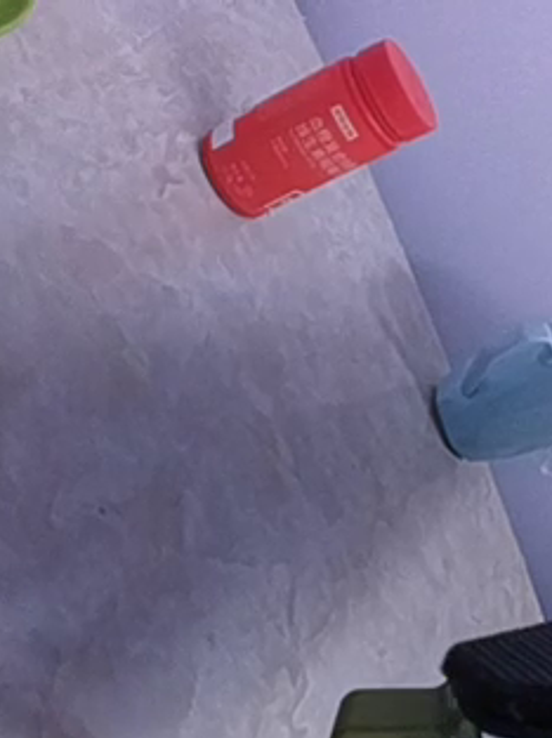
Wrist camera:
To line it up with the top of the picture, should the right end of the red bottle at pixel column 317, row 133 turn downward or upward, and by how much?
turn it 28° downward
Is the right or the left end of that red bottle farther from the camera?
the left end
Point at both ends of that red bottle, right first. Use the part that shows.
column 422, row 81 and column 215, row 189
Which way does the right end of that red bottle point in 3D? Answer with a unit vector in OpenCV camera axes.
[0.82, -0.38, -0.43]
